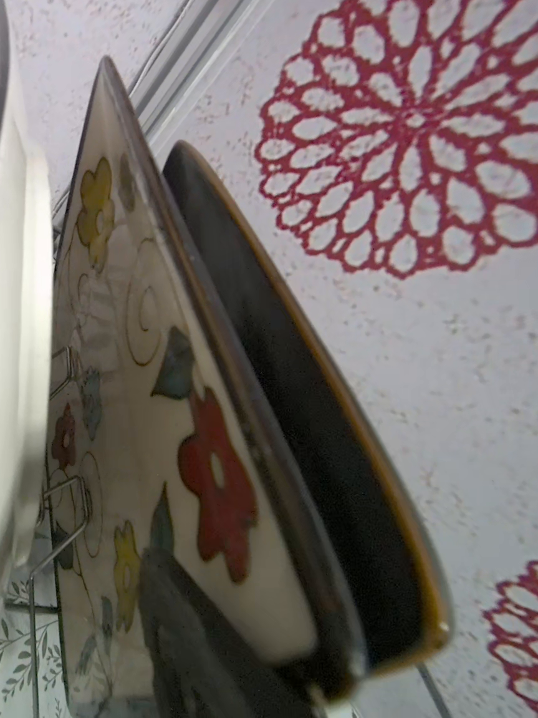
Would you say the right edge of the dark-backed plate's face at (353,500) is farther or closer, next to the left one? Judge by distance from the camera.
closer
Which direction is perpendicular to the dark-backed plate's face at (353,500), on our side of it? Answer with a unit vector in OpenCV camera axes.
[-0.78, -0.11, -0.62]
